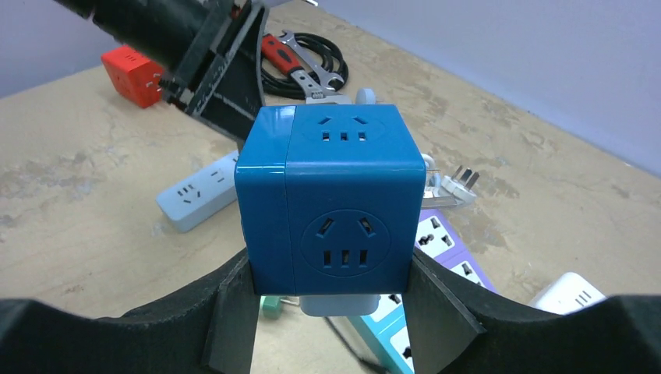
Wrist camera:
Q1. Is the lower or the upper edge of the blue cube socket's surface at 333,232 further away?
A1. the lower edge

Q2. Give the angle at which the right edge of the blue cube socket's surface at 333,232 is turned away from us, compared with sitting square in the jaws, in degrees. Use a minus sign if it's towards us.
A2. 2

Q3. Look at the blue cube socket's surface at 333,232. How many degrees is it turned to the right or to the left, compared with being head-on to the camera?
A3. 2 deg to the right

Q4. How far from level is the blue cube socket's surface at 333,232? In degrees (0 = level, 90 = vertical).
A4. 68 deg

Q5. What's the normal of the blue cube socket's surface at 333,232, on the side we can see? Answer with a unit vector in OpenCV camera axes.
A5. [0.02, 0.47, -0.88]

